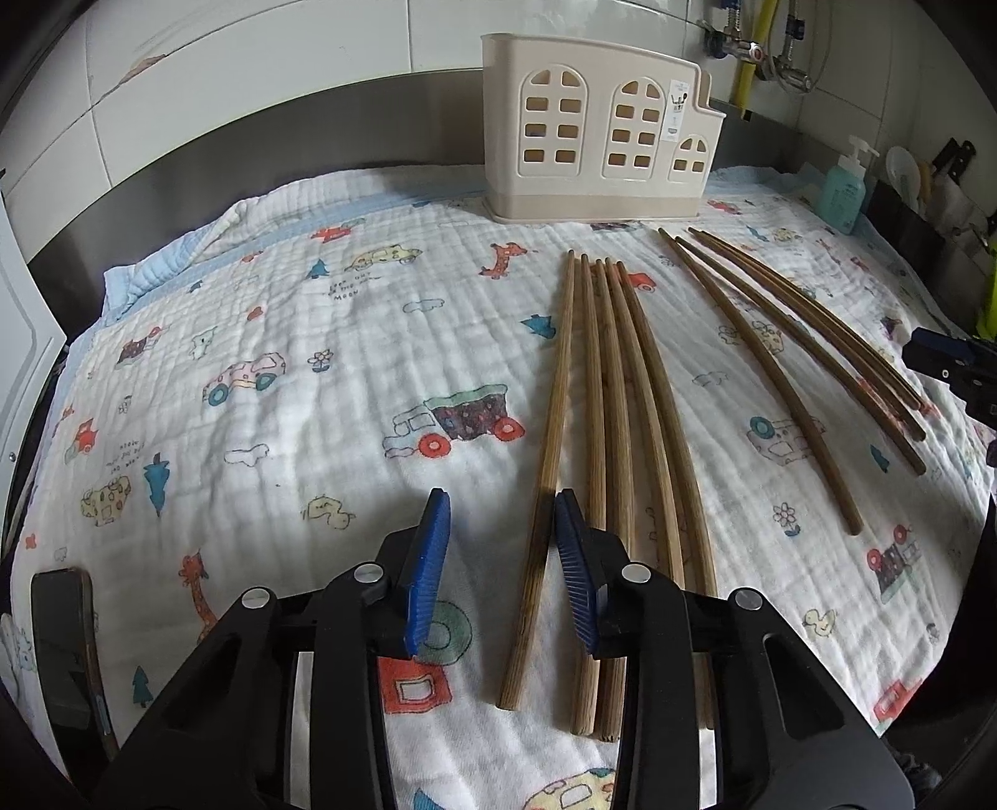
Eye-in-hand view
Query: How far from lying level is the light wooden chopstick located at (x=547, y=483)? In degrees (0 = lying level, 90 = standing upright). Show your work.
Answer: Ends: upper (x=572, y=251); lower (x=509, y=710)
Axis, lower to upper (right, down, forward): x=0.18, y=-0.78, z=0.59
Up: x=0.00, y=-0.61, z=-0.80
Result: 0 deg
